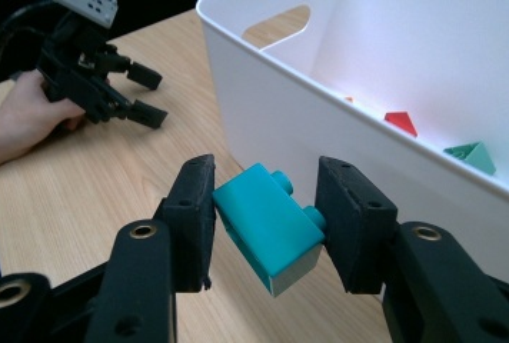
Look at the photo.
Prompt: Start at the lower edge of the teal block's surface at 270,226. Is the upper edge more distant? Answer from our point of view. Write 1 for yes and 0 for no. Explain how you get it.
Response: Normal (right, down, forward): [-0.05, -0.54, -0.84]
Result: 1

